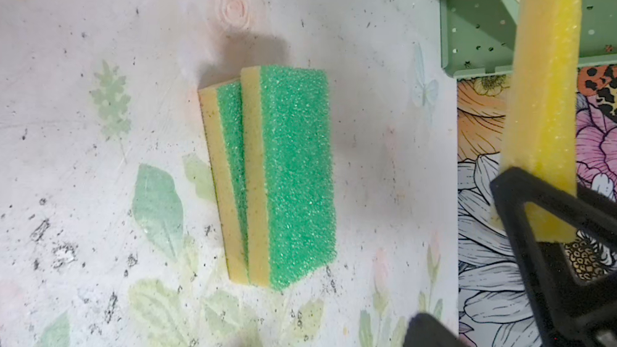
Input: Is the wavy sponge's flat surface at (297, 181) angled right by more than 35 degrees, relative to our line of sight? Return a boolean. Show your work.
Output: Normal (right, down, forward): x=0.86, y=0.03, z=-0.51
Result: True
